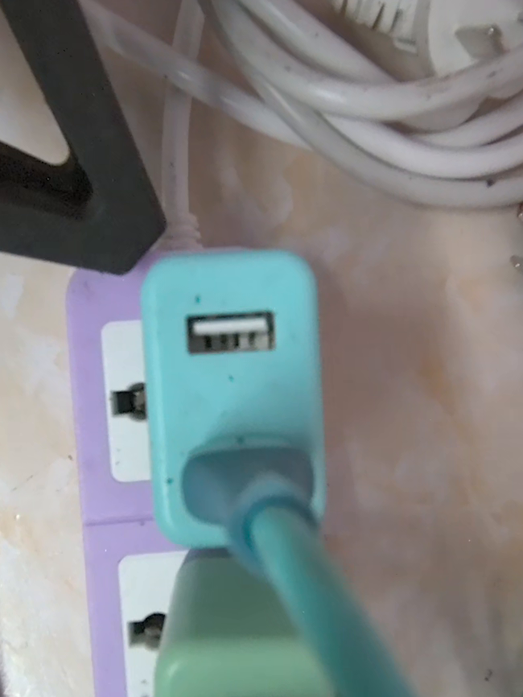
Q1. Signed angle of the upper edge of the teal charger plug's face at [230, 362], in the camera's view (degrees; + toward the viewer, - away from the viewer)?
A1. -5

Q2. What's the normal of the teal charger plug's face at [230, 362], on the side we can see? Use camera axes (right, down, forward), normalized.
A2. (0.03, -0.11, -0.99)

